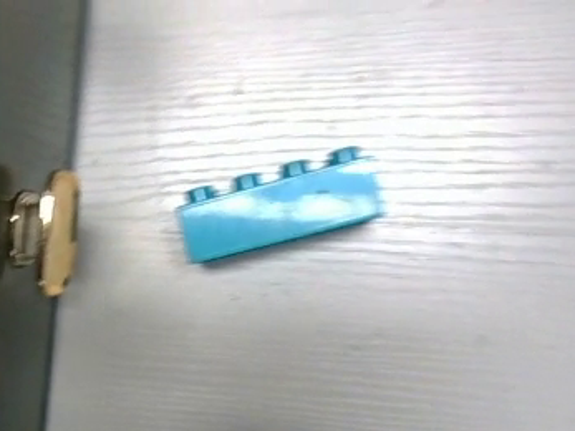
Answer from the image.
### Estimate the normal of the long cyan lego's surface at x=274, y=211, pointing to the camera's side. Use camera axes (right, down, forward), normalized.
[0.02, -0.07, -1.00]

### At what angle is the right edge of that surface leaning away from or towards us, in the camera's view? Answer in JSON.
{"direction": "none", "degrees": 0}

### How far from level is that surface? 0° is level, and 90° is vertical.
1°

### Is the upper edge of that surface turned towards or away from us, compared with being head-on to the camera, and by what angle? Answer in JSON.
{"direction": "away", "degrees": 5}

